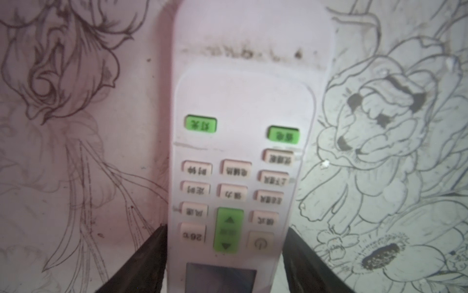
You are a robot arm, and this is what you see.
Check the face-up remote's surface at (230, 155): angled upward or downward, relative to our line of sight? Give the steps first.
Normal (right, down, forward): (0.05, 0.29, -0.96)
Result: Downward.

